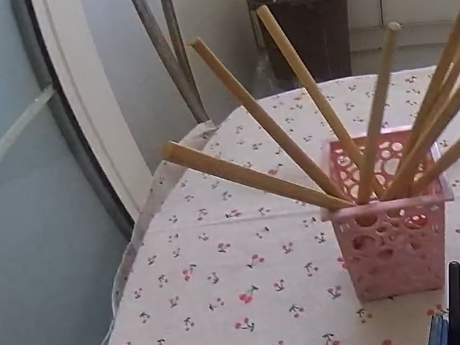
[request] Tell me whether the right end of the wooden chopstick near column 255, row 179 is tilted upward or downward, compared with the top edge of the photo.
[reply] downward
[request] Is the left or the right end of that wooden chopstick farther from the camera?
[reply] the right end
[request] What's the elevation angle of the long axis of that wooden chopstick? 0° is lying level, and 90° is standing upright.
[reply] 51°
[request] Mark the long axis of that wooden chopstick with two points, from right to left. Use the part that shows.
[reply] column 350, row 208 and column 162, row 150
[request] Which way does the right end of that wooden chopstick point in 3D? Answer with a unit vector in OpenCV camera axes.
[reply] x=0.76, y=0.23, z=0.61
